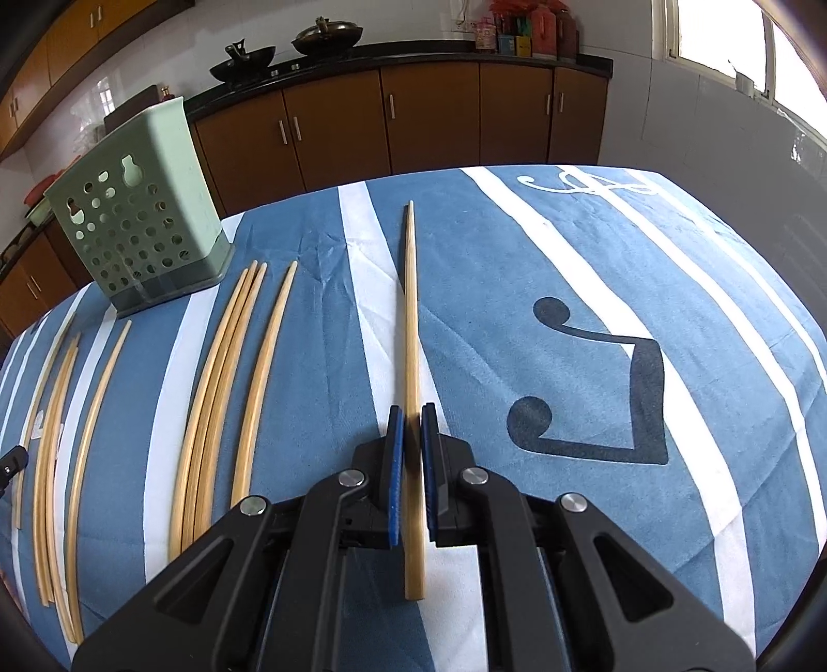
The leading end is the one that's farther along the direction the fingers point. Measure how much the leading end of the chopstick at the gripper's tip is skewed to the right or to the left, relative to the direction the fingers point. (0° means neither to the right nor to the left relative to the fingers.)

1 degree left

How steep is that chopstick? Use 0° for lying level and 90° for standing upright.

1 degree

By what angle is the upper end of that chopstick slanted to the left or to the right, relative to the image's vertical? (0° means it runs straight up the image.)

1 degree left

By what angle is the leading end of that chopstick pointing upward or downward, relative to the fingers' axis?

36 degrees up

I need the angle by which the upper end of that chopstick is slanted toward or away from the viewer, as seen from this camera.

43 degrees away

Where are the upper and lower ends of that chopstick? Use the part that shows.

<410, 201> and <414, 599>

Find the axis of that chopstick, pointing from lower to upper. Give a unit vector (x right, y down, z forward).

[-0.01, -0.77, 0.64]

